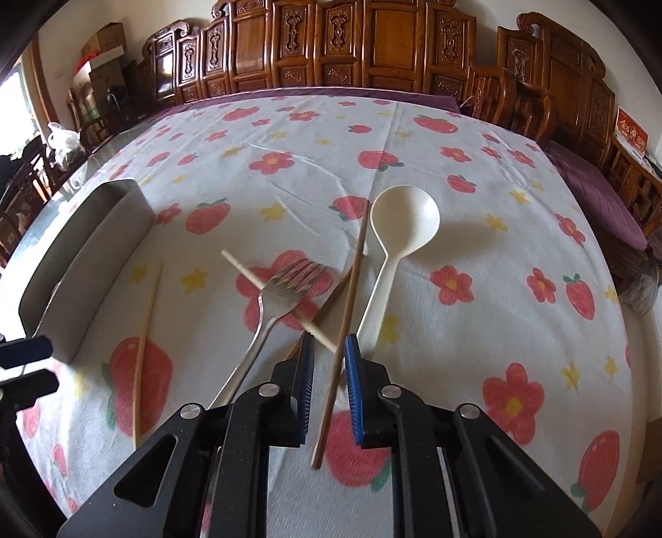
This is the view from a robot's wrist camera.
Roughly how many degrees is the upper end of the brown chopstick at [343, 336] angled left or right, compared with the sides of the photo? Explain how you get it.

Ends: upper [367, 201]; lower [314, 469]
Result: 11° right

